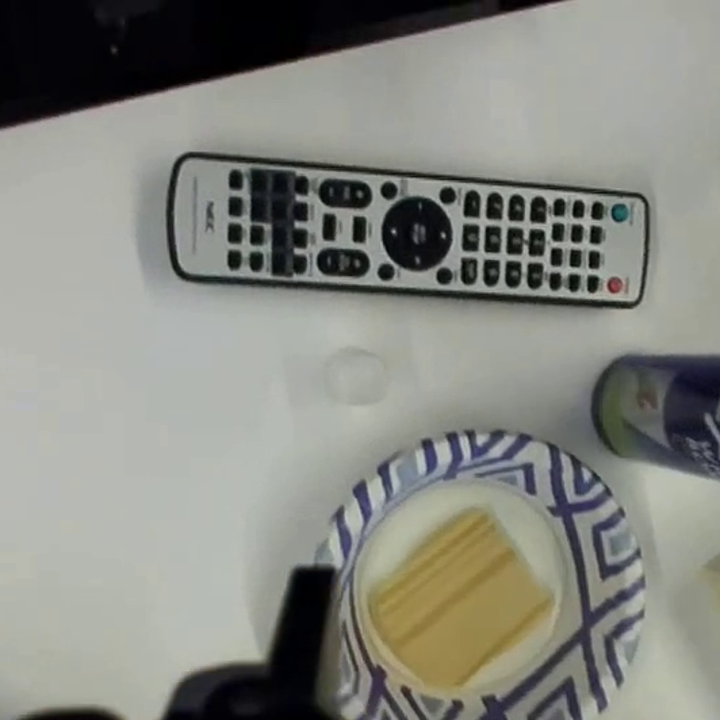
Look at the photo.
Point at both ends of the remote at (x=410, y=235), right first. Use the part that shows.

(x=649, y=253) and (x=168, y=216)

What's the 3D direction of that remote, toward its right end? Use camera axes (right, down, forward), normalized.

(0.99, 0.04, 0.16)

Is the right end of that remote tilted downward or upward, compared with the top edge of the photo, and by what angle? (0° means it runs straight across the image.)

Down by 4°.

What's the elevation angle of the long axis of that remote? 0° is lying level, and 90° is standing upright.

1°.

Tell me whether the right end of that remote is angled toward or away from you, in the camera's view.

Away.

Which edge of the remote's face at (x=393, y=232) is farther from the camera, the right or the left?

Right.

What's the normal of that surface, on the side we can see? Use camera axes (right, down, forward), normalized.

(0.16, 0.02, -0.99)

